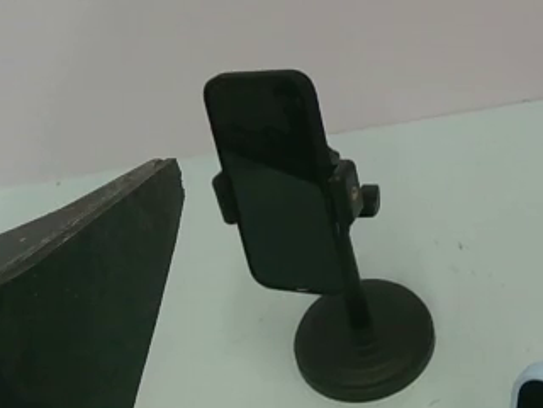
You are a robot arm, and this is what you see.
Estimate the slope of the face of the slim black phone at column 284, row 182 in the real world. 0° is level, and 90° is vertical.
84 deg
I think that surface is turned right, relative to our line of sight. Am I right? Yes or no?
no
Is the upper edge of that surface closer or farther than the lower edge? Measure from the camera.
closer
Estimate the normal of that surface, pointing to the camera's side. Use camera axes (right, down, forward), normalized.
(-0.46, 0.55, -0.70)
